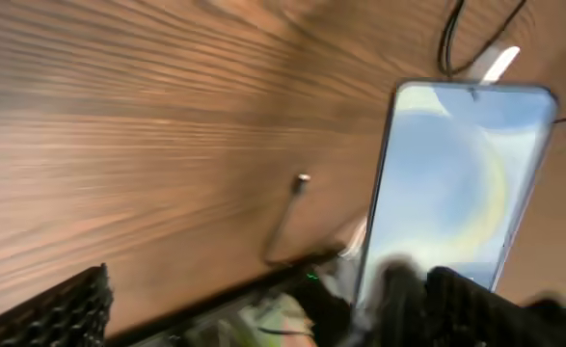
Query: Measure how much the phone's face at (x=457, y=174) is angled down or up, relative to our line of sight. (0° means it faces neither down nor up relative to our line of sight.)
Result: down by 19°
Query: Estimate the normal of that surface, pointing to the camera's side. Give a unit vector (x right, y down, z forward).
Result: (-0.12, 0.31, -0.95)
